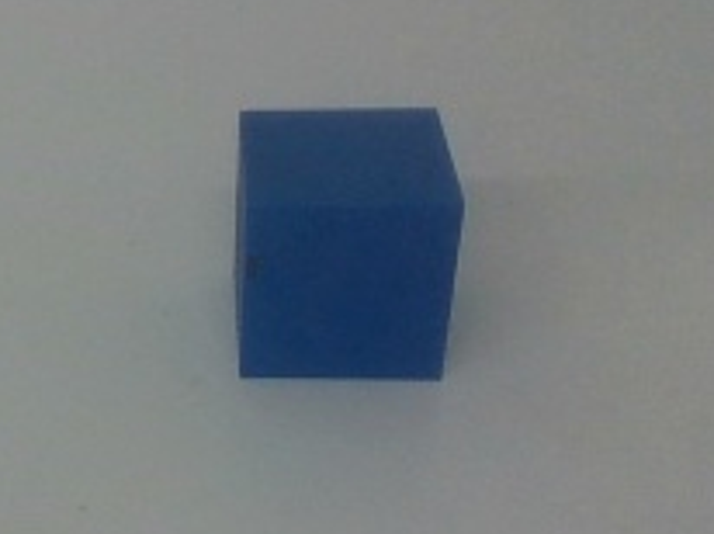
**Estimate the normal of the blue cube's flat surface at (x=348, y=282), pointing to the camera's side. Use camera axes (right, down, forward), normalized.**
x=0.06, y=0.57, z=-0.82

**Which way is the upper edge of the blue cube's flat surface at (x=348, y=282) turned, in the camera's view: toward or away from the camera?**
toward

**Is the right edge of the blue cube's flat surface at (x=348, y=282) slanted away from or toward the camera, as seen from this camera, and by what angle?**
away by 4 degrees

